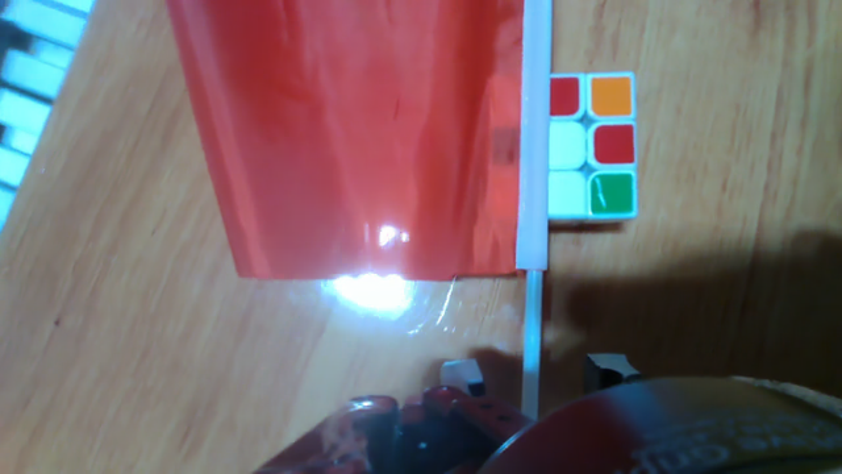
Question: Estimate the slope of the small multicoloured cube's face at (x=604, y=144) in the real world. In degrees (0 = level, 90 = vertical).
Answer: 1°.

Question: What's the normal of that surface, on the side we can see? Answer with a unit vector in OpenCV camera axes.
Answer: x=-0.08, y=-0.06, z=-1.00

